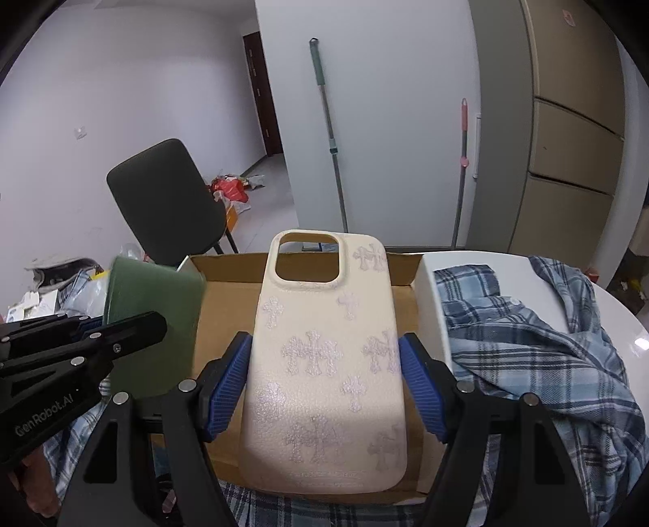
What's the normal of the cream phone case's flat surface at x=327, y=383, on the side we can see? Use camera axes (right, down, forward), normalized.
(0.06, -0.65, -0.76)
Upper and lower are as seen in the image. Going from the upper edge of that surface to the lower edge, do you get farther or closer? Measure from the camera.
closer
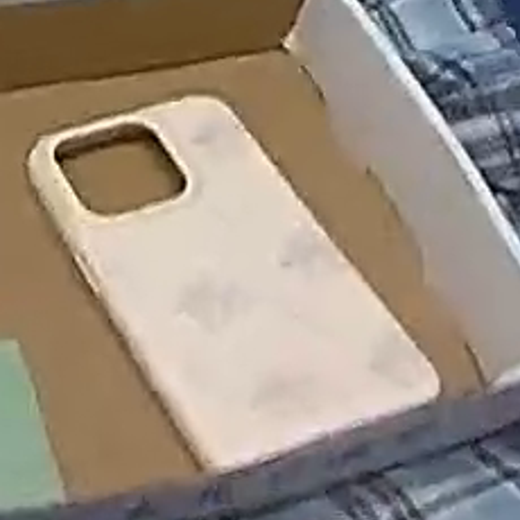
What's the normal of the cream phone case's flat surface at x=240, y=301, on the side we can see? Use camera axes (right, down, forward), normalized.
(0.18, -0.61, -0.77)
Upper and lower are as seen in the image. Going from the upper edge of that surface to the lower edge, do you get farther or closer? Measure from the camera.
closer
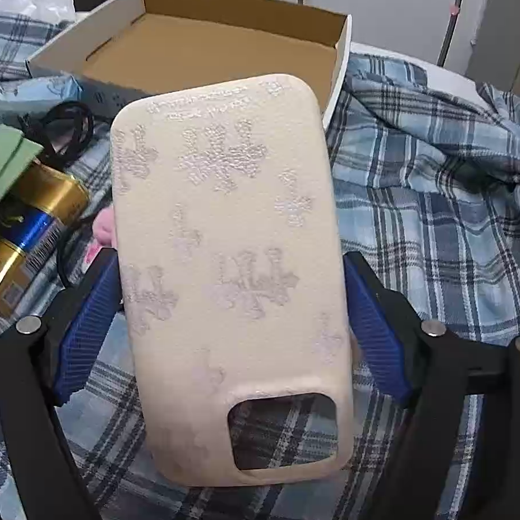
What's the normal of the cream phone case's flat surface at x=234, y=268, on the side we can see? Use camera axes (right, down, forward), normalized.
(-0.03, 0.03, -1.00)
